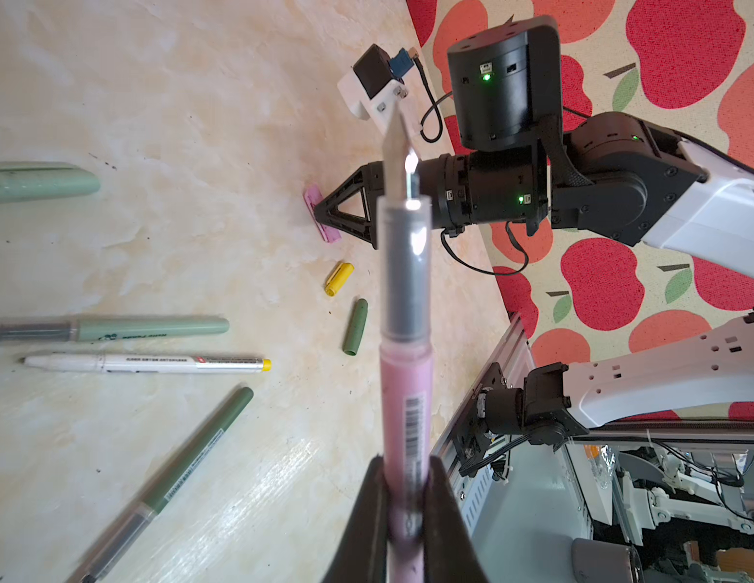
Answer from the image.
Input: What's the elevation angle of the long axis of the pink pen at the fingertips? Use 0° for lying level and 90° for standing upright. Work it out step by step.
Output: Ends: upper (398, 109); lower (410, 582)
Axis, lower to upper (right, down, forward): x=-0.05, y=-0.94, z=-0.34
Up: x=0.73, y=-0.23, z=-0.65
Result: 23°
